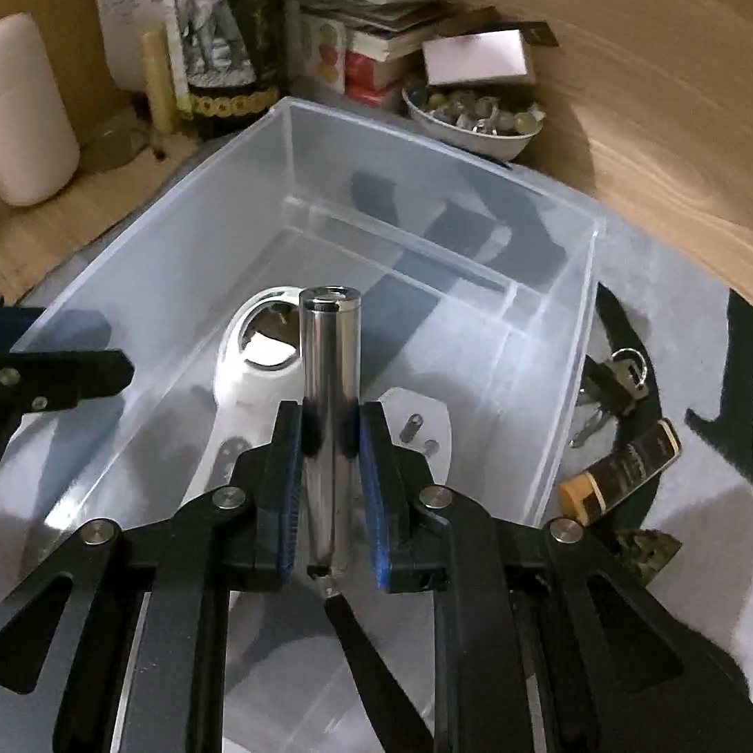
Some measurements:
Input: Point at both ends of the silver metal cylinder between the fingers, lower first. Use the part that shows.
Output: (327, 588) and (331, 285)
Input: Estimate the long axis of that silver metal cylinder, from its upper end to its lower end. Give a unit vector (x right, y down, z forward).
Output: (-0.04, 0.93, 0.35)
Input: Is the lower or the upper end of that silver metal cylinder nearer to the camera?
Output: upper
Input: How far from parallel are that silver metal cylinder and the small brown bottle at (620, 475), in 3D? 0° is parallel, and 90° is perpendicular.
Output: 77°
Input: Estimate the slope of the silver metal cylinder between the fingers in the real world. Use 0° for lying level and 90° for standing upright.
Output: 47°
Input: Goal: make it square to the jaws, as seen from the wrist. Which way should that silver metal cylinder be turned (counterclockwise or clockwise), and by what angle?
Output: 0°
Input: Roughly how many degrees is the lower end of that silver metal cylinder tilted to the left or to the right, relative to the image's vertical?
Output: 1° left
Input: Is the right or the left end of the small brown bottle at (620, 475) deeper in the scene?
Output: right
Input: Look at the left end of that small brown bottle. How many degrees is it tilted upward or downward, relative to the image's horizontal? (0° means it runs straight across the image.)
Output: 37° down
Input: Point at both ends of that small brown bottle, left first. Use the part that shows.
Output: (562, 515) and (675, 430)
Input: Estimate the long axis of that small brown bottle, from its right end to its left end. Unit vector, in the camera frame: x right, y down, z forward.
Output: (-0.92, 0.30, -0.26)
